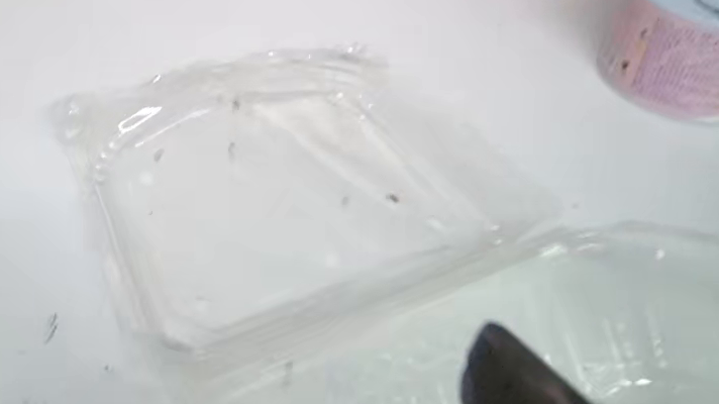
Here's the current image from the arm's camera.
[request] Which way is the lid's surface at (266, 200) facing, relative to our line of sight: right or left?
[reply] Right.
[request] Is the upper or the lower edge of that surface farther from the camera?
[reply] Upper.
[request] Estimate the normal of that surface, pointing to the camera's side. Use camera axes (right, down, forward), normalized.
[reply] [0.18, -0.69, -0.70]
